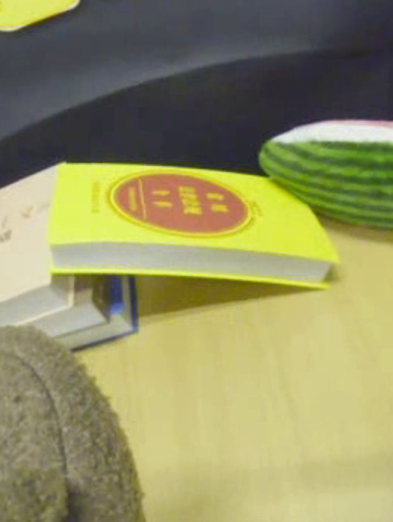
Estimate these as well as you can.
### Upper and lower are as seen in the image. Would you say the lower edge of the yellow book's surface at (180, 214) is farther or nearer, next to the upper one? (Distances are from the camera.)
Nearer.

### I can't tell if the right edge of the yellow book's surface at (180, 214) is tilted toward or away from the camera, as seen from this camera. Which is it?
Away from the camera.

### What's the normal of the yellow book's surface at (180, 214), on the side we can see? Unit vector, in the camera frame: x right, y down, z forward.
(0.19, -0.78, -0.59)

